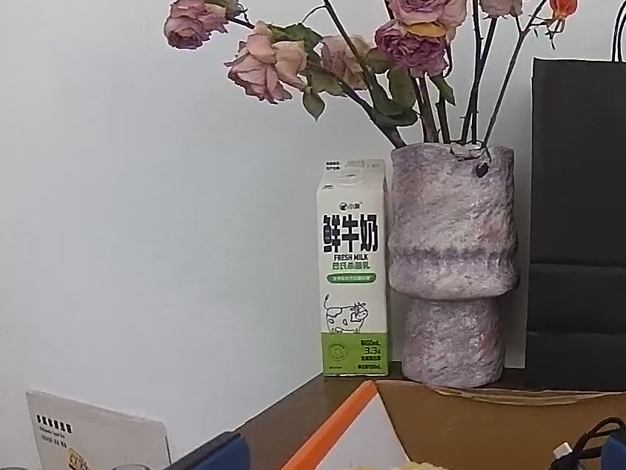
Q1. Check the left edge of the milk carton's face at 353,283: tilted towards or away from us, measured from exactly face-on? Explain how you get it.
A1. Normal (right, down, forward): [-0.23, 0.03, -0.97]
Result: away

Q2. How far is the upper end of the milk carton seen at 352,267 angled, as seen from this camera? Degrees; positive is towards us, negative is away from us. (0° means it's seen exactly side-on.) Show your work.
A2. Ends: upper 350,159; lower 355,375
Axis, lower to upper (right, down, forward): [-0.03, -1.00, -0.01]
Result: 4

